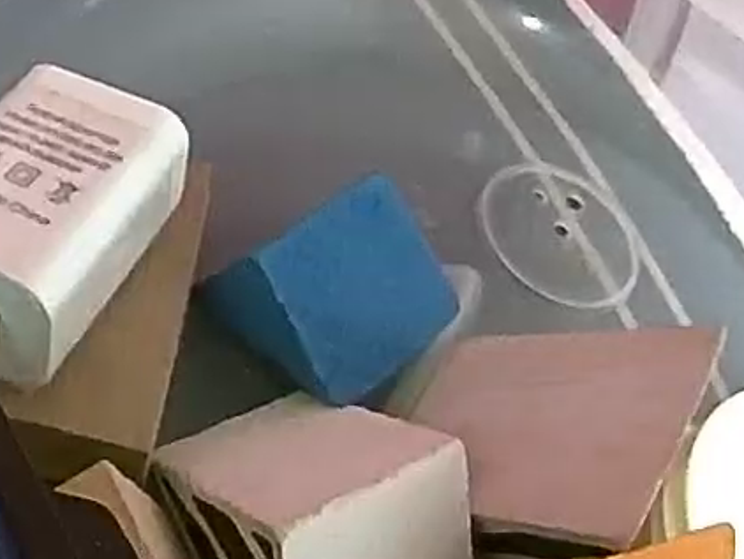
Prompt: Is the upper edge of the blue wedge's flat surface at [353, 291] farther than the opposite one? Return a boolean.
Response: true

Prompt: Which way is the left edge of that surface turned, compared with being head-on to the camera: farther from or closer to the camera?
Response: closer

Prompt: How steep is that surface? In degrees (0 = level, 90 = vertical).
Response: 29°

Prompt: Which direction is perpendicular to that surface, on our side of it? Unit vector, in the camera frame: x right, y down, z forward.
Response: [0.53, -0.22, -0.82]

